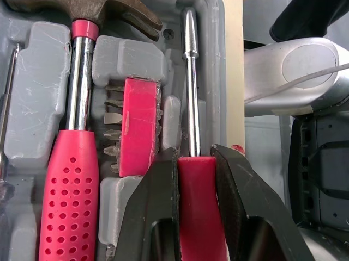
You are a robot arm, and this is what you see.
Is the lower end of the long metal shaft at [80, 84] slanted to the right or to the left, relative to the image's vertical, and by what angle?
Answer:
5° left
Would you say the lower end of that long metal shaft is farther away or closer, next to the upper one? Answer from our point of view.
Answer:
closer
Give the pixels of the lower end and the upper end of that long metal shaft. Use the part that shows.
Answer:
[76, 130] and [84, 37]
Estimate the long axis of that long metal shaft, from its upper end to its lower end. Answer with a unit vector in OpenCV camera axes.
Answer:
(-0.02, 0.99, -0.12)
